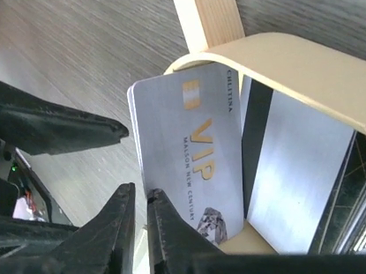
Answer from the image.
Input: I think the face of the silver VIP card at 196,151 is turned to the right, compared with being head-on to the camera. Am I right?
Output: Yes.
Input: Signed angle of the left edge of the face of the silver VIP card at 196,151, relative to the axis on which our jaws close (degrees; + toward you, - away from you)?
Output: 33
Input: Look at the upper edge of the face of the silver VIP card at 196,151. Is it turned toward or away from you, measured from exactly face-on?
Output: Toward.
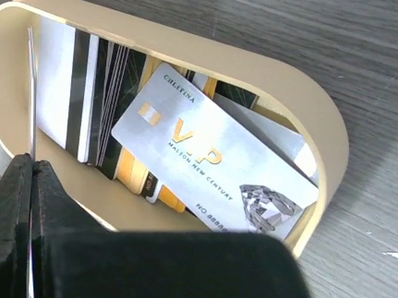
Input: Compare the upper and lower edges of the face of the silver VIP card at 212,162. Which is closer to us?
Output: Upper.
